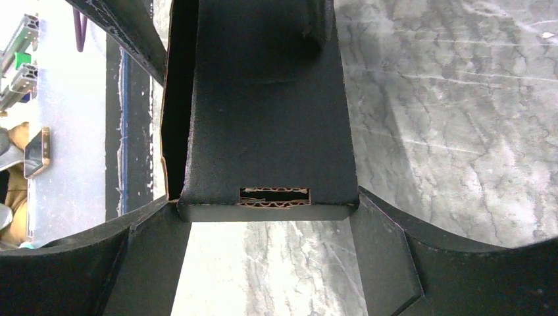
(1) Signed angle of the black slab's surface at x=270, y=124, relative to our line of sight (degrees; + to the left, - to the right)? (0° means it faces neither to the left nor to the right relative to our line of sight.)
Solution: -9
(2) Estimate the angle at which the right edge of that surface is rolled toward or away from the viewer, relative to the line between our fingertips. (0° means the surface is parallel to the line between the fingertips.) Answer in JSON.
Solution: {"direction": "away", "degrees": 11}
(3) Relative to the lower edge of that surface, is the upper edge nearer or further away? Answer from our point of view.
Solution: further away
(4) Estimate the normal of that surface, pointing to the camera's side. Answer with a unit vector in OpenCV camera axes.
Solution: [0.17, -0.33, -0.93]
